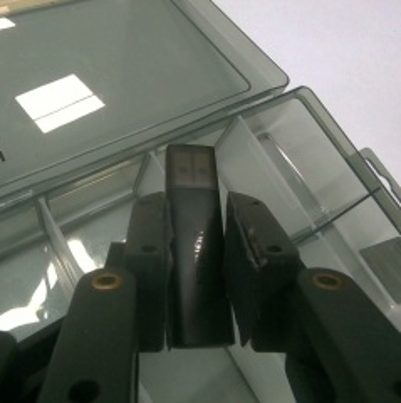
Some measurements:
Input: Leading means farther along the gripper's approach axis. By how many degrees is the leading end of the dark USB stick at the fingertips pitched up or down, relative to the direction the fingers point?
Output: 36° up
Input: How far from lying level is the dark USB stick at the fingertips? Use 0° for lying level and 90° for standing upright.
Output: 14°
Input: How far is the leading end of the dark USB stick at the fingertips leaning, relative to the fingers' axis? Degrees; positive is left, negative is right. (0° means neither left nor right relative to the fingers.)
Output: -2
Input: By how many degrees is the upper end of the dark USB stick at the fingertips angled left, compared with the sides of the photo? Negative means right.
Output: 2
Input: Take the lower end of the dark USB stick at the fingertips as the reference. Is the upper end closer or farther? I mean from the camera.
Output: Farther
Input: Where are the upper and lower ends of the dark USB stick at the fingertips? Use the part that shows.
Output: (193, 144) and (200, 346)
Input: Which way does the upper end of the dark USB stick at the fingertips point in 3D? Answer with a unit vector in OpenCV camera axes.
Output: (-0.03, -0.81, 0.59)
